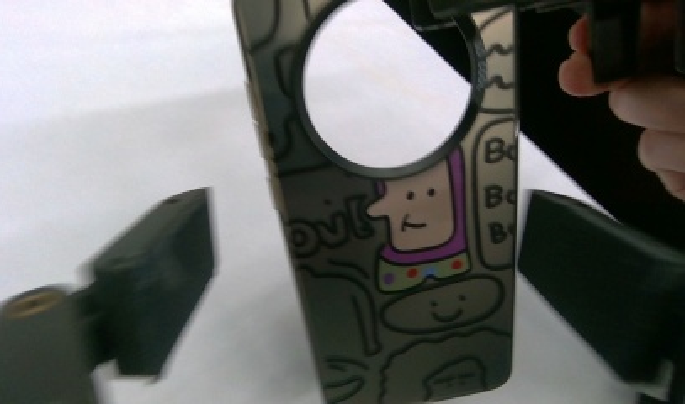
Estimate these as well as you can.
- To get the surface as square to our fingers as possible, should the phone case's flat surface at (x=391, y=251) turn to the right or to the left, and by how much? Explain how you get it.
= Normal (right, down, forward): [0.13, 0.33, -0.93]
Fingers: [-0.04, -0.30, 0.95]
Result: turn it to the left by 5°
